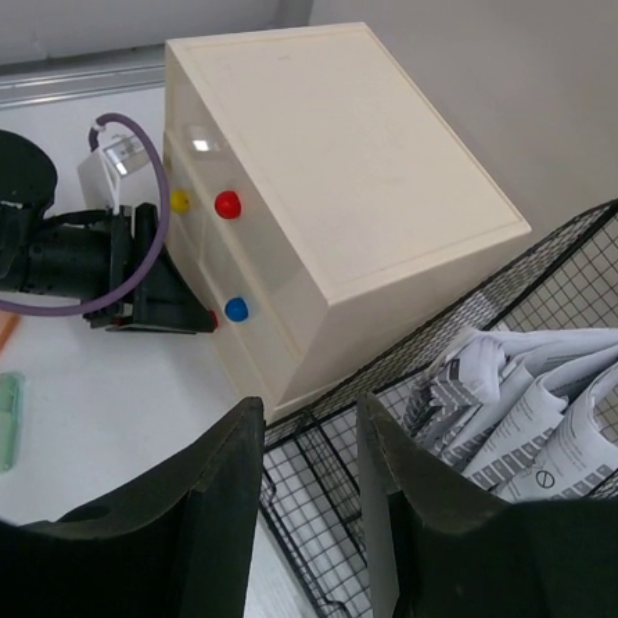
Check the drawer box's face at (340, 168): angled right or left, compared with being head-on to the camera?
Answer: right
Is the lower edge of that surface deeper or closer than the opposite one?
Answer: closer
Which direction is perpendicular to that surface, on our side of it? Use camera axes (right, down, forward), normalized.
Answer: (0.22, -0.52, -0.83)
